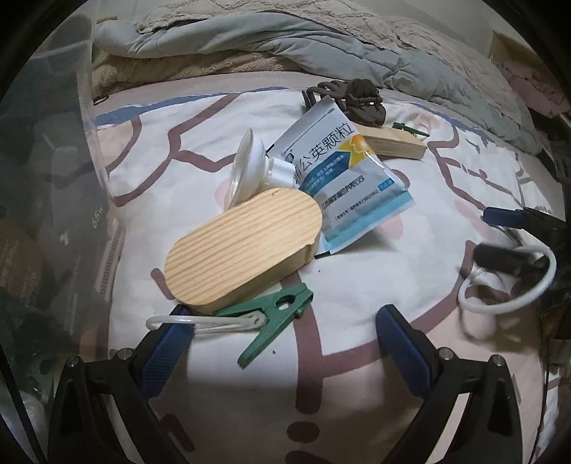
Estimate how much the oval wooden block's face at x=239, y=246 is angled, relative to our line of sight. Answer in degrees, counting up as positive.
28

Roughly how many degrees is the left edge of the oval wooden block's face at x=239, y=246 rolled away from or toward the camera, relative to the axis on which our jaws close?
2 degrees away

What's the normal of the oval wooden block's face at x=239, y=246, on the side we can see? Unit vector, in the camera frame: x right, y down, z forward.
(-0.02, -0.52, -0.85)

